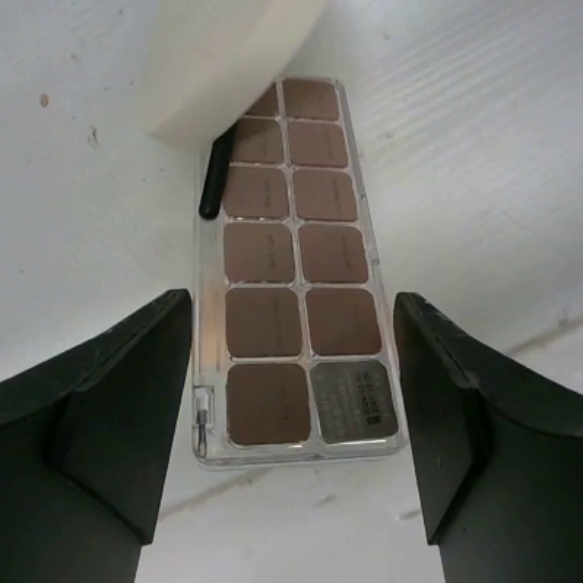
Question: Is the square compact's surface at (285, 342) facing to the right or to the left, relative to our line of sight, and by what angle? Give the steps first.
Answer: Normal (right, down, forward): x=0.05, y=-0.57, z=-0.82
Result: right by 3 deg

